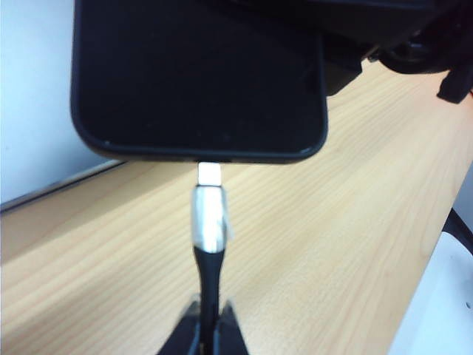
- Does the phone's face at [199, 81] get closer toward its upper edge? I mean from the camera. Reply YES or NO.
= NO
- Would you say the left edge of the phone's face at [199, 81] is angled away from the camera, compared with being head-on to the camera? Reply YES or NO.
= NO
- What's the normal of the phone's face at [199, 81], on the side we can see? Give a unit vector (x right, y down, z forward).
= [0.24, -0.20, -0.95]
